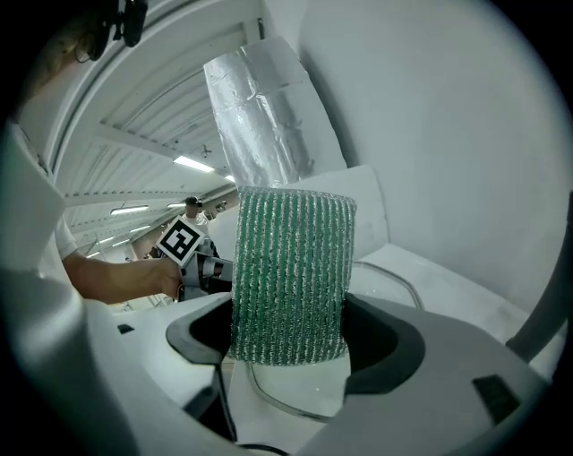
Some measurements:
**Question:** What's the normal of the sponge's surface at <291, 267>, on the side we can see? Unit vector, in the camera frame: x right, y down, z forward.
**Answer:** x=0.09, y=-0.21, z=-0.97

